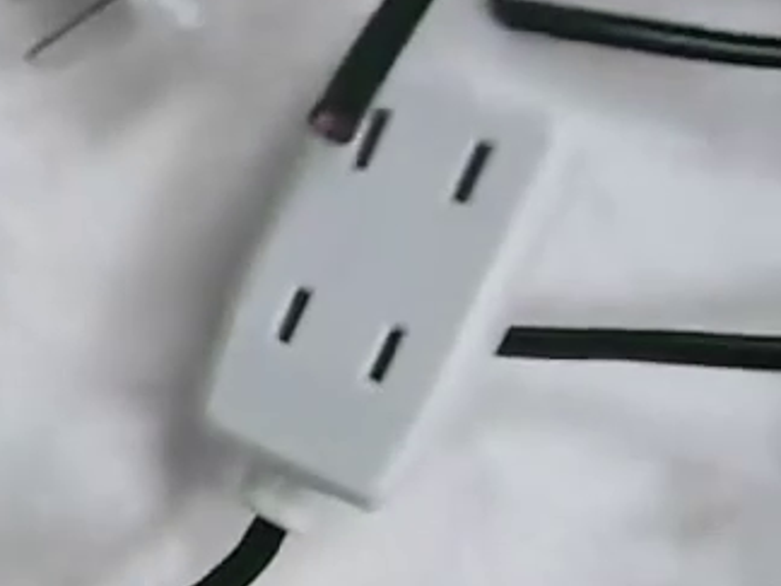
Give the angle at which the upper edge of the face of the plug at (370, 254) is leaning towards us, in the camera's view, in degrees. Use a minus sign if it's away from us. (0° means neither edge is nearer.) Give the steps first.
Normal (right, down, forward): (-0.18, -0.10, -0.98)
Result: -7
